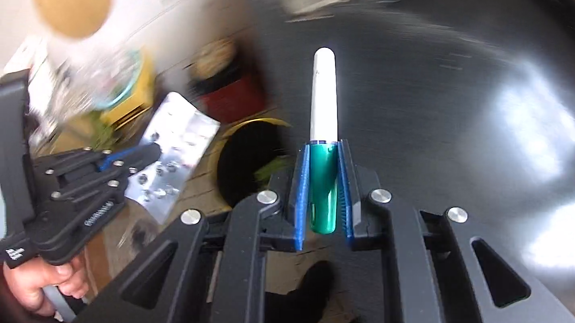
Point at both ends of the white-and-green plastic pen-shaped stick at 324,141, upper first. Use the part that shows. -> 325,48 and 322,233
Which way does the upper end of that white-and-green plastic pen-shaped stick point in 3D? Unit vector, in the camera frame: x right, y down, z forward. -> [0.06, -0.99, 0.15]
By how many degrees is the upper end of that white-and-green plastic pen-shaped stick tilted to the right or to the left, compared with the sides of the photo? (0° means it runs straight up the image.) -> to the right by 1 deg
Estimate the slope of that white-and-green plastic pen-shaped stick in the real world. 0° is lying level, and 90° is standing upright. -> 6 deg
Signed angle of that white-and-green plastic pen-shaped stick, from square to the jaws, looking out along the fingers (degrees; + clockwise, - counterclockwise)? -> 1
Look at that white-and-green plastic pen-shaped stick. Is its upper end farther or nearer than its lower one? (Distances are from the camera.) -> farther
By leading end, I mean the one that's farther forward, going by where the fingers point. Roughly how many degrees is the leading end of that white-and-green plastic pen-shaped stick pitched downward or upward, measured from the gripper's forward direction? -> upward by 49 deg
